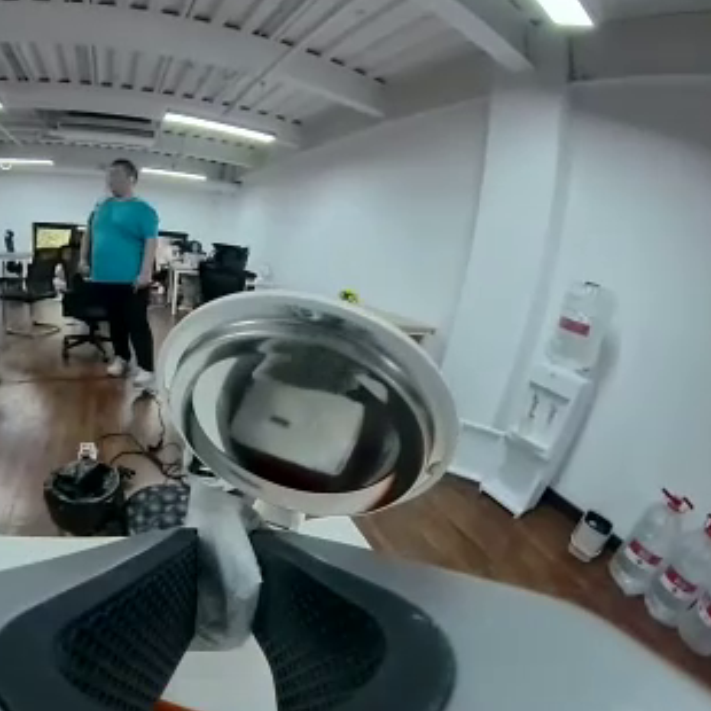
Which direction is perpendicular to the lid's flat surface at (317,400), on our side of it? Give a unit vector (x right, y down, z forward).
[-0.13, 0.53, -0.84]

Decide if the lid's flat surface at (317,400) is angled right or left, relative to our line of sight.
left

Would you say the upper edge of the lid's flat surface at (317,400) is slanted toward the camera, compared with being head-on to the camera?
yes

